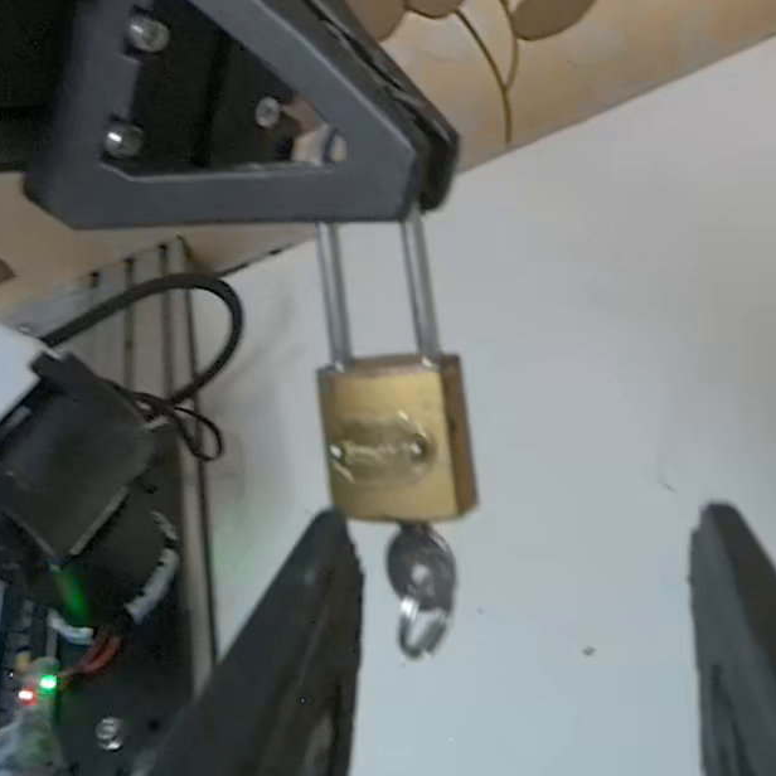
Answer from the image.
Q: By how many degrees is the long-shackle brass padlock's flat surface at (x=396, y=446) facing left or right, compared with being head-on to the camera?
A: 29 degrees left
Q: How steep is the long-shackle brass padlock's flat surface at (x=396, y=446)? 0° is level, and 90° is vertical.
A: 58 degrees
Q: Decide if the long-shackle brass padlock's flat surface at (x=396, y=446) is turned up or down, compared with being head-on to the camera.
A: down
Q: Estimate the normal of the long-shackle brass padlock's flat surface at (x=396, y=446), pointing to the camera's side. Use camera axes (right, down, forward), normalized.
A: x=-0.47, y=0.30, z=-0.83
